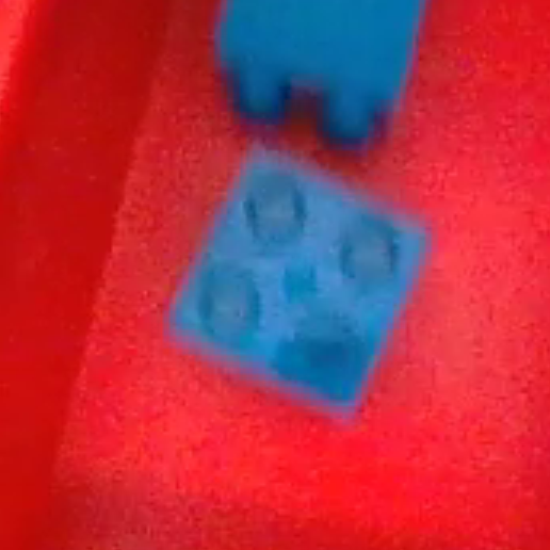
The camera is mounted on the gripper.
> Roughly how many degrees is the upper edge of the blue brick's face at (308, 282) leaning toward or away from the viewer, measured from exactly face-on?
0 degrees
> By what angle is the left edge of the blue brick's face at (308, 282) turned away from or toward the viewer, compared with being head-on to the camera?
5 degrees away from the viewer
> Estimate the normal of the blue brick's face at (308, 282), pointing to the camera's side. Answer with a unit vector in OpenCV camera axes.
x=-0.11, y=-0.01, z=-0.99
